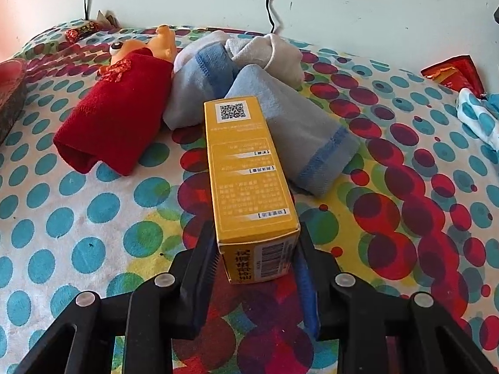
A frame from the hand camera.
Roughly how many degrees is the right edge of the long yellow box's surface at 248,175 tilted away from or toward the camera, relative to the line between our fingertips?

Toward by 2°

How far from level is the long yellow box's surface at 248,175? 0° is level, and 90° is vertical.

2°

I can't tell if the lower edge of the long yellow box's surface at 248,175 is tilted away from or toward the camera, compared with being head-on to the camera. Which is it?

Toward

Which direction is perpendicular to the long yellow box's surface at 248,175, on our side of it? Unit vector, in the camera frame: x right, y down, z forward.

[-0.04, -0.59, -0.81]

